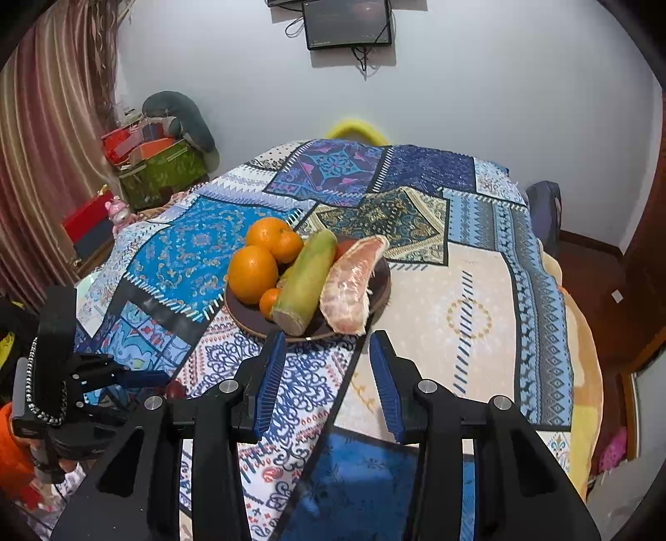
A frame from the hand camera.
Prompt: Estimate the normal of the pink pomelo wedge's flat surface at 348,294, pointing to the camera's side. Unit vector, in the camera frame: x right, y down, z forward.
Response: (-0.23, -0.52, -0.83)

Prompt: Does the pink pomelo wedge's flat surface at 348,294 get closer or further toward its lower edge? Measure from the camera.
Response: closer

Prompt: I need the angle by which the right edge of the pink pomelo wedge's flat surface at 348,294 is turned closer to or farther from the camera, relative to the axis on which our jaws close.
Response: closer by 15°

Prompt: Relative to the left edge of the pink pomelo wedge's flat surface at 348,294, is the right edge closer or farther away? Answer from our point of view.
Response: closer

